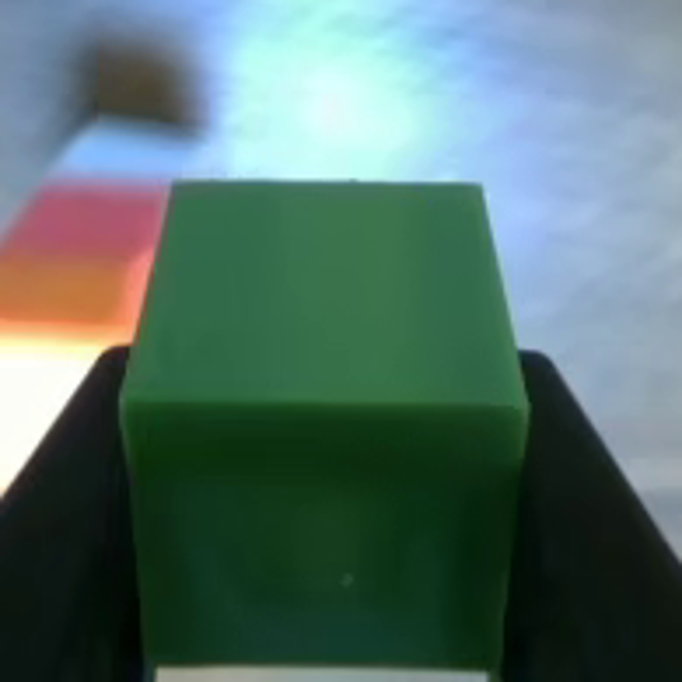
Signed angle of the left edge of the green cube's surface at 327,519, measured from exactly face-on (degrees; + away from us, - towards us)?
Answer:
0
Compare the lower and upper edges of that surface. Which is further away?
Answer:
lower
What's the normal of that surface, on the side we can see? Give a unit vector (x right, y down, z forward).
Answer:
[0.01, 0.49, -0.87]
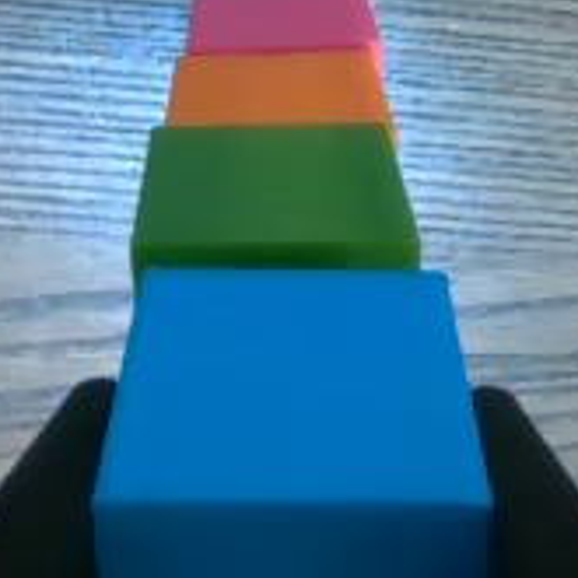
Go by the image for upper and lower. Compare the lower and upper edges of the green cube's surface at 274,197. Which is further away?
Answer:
upper
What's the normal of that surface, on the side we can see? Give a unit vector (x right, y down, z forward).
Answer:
[-0.03, -0.79, -0.61]
